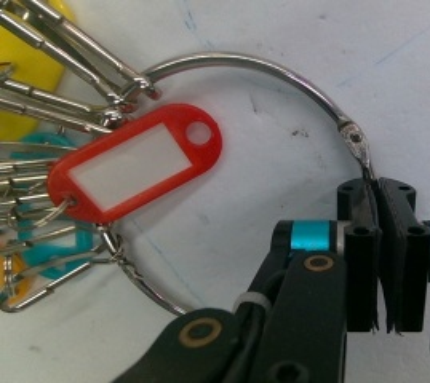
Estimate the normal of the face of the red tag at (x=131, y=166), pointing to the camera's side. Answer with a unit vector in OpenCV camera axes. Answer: x=0.00, y=0.30, z=-0.95
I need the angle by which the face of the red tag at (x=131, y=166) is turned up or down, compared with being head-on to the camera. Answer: down by 14°
